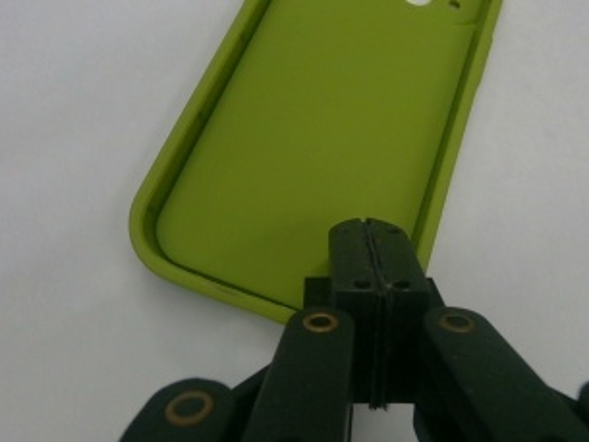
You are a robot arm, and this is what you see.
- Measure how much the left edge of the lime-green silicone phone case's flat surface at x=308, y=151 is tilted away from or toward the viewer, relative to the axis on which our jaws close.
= toward the viewer by 6 degrees
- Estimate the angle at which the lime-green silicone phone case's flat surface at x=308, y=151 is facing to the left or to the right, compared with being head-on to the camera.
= to the right by 4 degrees
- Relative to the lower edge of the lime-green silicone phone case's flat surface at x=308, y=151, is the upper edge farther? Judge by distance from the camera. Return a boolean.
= true
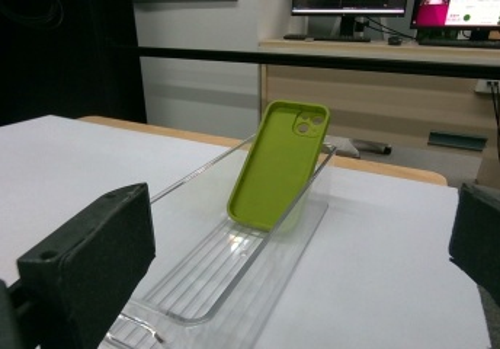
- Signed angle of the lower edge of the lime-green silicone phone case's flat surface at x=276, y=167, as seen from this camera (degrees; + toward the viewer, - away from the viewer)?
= 29
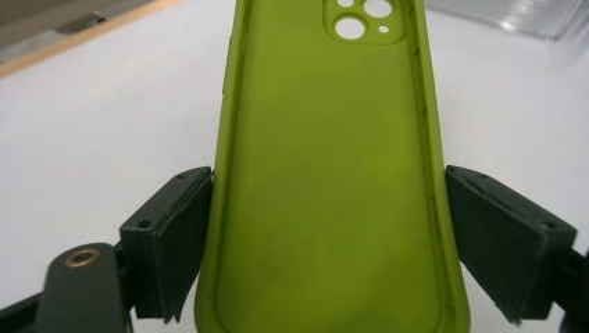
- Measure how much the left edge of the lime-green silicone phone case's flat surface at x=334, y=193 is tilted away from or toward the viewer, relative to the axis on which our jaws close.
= away from the viewer by 1 degree
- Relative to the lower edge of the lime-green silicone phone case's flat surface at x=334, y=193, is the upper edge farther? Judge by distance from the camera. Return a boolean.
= true
